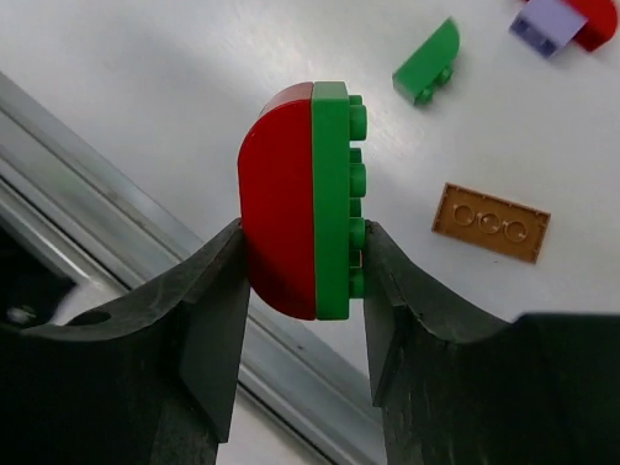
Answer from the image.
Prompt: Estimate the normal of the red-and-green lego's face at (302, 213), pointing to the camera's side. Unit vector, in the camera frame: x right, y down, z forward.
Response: [-0.07, 0.43, -0.90]

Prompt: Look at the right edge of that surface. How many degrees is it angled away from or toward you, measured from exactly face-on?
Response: 5 degrees toward.

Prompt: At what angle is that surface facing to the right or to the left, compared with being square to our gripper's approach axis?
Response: 2 degrees left.

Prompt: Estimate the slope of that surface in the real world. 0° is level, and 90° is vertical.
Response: 20 degrees.

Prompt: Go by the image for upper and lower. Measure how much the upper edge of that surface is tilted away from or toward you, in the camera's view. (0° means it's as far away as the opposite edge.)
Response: 23 degrees toward.

